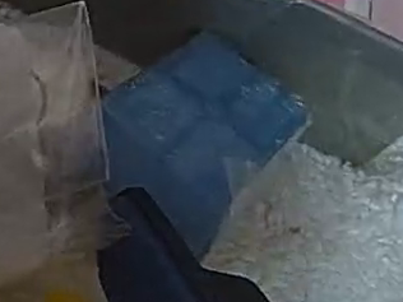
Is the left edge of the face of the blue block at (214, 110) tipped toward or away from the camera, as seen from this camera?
Toward the camera
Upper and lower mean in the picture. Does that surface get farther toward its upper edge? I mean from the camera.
Yes
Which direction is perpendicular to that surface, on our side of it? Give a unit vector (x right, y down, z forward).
(0.44, -0.60, -0.67)
